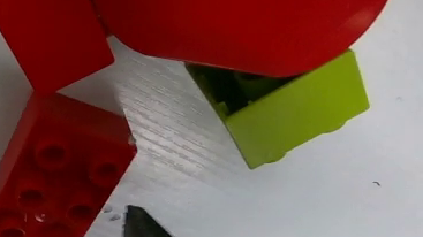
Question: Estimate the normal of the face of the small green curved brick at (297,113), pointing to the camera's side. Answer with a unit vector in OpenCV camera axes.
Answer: [0.31, 0.47, -0.83]

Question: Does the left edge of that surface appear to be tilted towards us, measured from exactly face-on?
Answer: yep

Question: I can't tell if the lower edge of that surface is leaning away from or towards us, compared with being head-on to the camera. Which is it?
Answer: away

